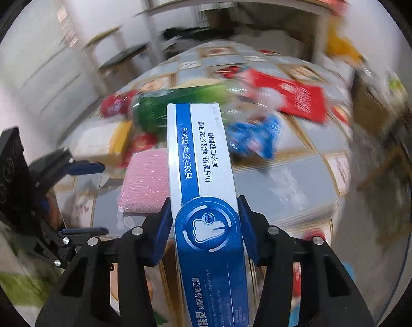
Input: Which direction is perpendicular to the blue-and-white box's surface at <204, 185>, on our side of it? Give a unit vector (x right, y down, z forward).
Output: [0.12, -0.32, -0.94]
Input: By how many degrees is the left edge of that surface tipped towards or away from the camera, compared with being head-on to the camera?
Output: 6° towards the camera
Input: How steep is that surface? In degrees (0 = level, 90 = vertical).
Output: 21°
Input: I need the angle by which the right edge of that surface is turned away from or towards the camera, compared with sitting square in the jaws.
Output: 6° away from the camera
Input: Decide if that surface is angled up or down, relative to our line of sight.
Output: up
